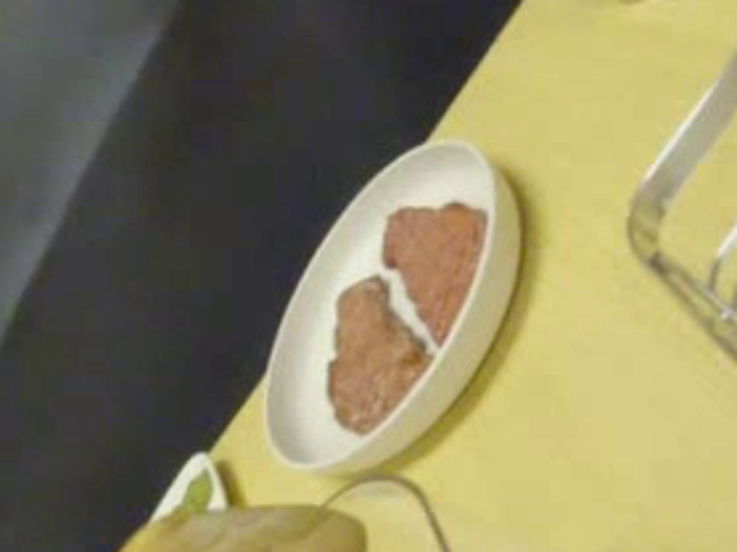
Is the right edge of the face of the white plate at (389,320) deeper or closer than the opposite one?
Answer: closer
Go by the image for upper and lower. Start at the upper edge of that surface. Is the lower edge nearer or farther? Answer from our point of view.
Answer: nearer
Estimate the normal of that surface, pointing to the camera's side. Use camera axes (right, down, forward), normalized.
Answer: x=-0.77, y=-0.42, z=-0.47
